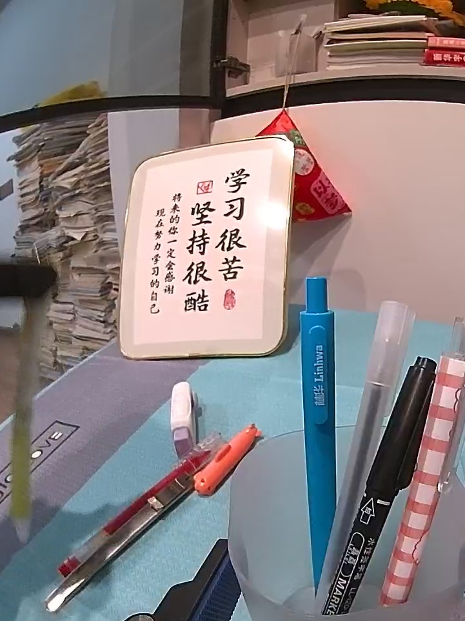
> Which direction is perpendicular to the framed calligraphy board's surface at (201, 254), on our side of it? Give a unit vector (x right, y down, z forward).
x=-0.32, y=-0.10, z=-0.94
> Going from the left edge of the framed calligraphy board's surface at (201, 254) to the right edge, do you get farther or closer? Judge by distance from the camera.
closer
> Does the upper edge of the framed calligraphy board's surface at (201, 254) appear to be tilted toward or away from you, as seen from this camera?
away
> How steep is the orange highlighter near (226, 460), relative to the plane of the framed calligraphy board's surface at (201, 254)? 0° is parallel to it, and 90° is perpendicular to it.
58 degrees
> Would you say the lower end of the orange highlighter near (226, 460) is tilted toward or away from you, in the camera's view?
toward
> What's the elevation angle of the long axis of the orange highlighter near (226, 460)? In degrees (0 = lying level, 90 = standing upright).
1 degree
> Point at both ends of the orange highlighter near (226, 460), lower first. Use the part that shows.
(196, 494) and (256, 427)
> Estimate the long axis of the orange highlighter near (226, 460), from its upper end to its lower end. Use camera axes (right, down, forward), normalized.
x=-0.59, y=0.34, z=-0.73
